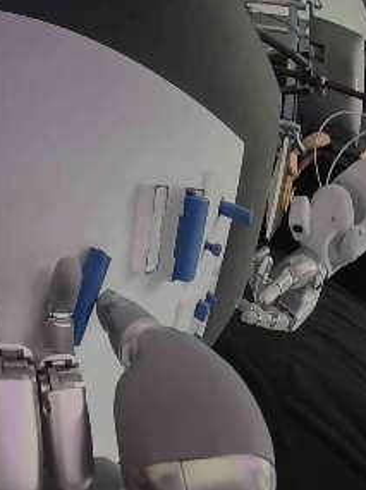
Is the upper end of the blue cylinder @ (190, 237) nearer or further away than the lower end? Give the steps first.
Ends: upper (198, 192); lower (181, 282)
Axis, lower to upper (right, down, forward): [0.23, -0.94, -0.26]
Result: Nearer.
